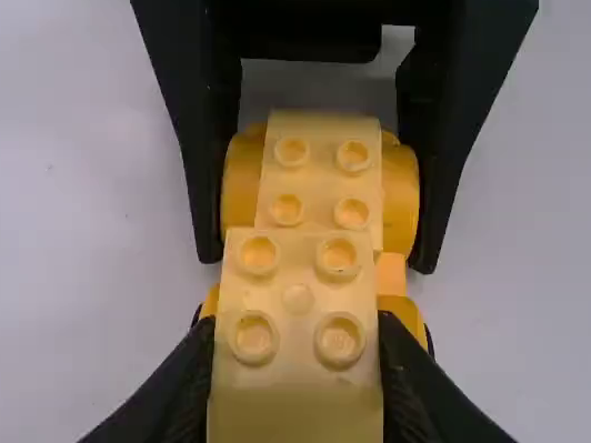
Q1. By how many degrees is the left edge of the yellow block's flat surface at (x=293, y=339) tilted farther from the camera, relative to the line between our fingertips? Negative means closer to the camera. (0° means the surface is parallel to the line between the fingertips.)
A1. 1

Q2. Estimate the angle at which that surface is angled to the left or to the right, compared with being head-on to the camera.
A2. 1 degree to the left

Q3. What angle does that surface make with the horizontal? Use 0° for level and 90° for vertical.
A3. 6 degrees

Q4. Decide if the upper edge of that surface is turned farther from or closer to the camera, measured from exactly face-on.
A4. farther from the camera

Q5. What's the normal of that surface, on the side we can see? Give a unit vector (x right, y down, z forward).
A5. x=-0.02, y=-0.45, z=-0.89

